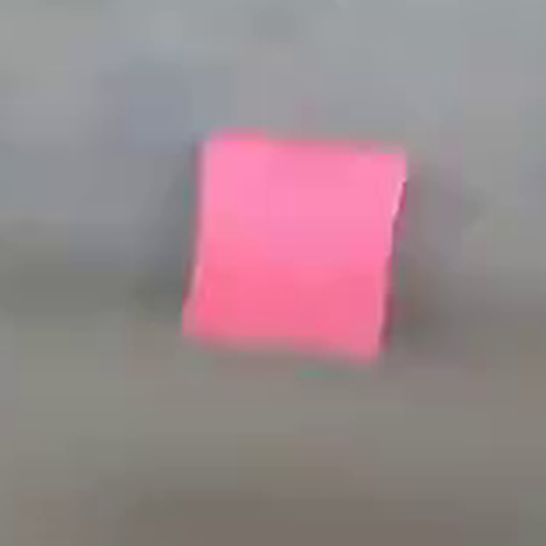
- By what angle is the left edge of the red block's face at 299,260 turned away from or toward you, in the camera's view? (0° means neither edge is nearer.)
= 2 deg toward
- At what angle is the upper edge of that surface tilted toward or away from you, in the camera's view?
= 7 deg toward
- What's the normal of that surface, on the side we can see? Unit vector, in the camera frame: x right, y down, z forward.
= x=0.02, y=0.13, z=-0.99
